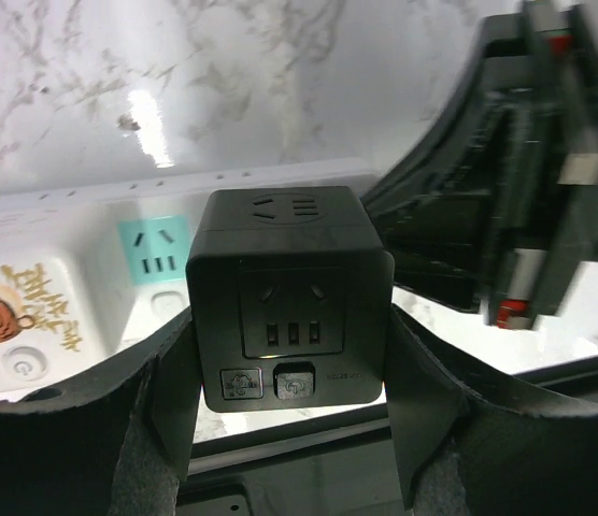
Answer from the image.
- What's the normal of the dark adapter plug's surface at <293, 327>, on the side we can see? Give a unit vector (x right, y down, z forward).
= (0.07, 0.42, -0.91)
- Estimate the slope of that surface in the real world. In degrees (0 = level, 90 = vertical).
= 5 degrees.
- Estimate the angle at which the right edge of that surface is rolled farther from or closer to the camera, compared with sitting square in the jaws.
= 4 degrees farther.
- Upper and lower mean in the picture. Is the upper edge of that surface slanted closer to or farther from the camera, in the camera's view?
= Closer.
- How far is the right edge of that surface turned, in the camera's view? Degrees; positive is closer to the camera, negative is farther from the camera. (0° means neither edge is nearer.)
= -4
